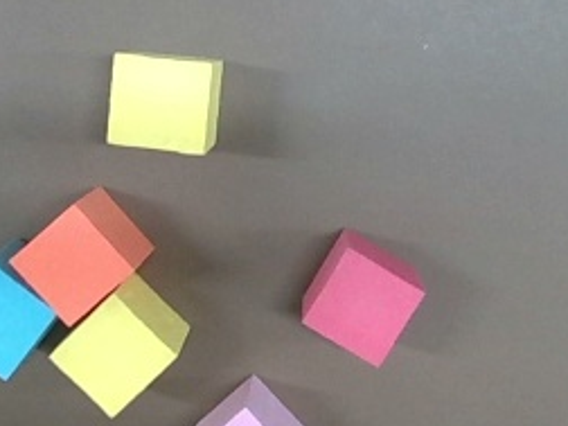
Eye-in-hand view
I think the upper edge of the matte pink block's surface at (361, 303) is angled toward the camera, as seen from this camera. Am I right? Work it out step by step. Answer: Normal (right, down, forward): (-0.10, 0.21, -0.97)
Result: yes
